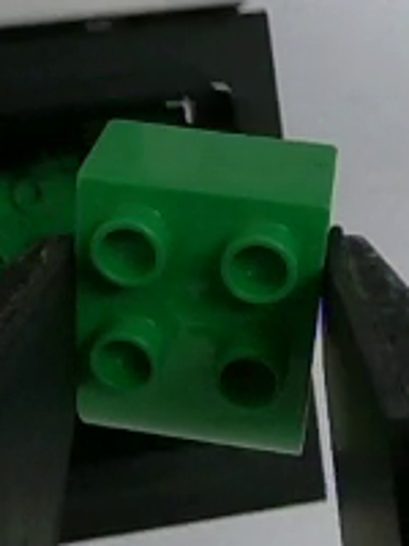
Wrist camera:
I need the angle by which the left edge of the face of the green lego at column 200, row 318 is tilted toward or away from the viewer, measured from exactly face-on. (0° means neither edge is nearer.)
9° away from the viewer
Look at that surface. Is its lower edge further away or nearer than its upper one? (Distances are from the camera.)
Further away
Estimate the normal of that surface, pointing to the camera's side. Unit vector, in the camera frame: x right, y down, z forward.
(-0.12, 0.48, -0.87)
